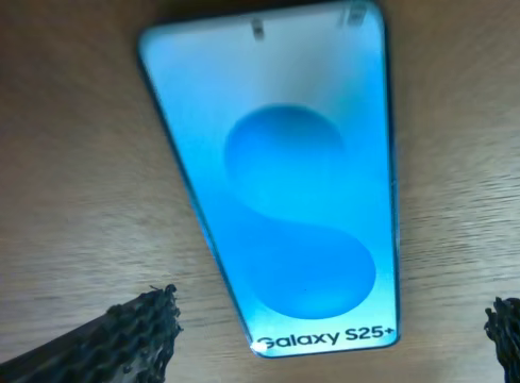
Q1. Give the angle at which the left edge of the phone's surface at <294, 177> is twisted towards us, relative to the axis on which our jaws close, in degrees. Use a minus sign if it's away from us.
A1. 2

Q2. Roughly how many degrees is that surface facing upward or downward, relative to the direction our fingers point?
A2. down by 4°

